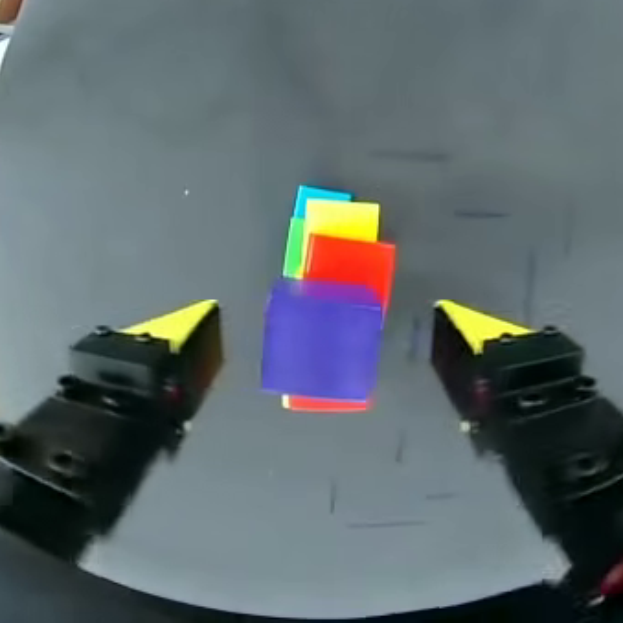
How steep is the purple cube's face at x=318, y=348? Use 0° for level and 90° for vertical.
6 degrees
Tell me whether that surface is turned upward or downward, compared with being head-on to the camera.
down
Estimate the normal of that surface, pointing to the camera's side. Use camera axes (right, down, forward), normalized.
[-0.01, 0.35, -0.94]
